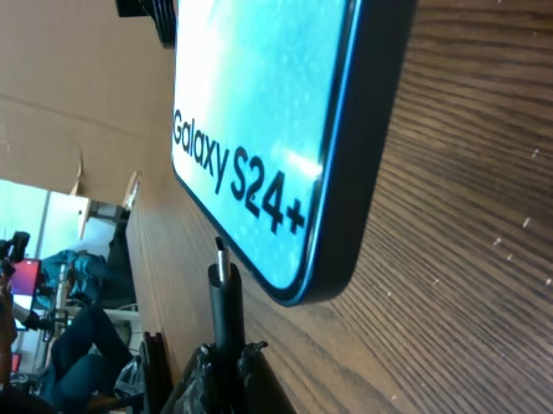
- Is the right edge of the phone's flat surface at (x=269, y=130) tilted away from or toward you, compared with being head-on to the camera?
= toward me
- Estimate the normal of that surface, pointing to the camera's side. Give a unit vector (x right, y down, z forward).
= (-0.88, -0.01, -0.47)
